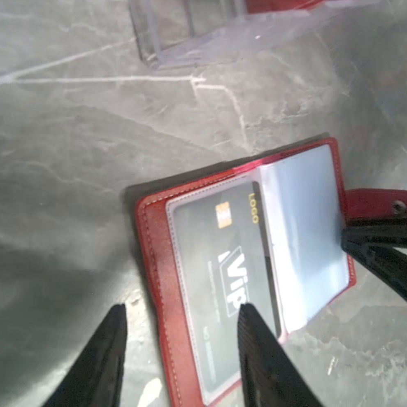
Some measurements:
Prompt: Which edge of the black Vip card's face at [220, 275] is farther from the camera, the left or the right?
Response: the right edge

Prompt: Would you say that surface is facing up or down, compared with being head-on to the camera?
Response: down

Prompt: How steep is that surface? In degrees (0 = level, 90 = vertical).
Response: 2°

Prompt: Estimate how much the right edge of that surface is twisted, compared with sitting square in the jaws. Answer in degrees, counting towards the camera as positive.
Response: -29

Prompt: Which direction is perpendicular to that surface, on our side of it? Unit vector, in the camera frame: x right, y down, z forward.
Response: (0.55, 0.10, -0.83)

